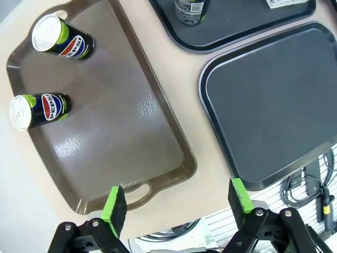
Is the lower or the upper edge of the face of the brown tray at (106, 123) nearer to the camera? upper
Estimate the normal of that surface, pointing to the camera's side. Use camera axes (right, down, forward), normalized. x=-0.04, y=0.20, z=-0.98
